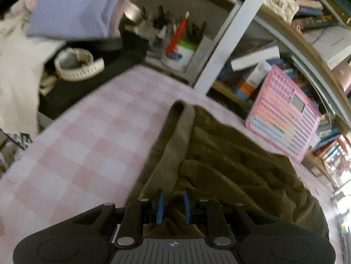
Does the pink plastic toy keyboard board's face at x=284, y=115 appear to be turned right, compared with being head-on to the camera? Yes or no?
yes

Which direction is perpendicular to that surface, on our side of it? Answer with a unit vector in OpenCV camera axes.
[0.08, 0.24, -0.97]

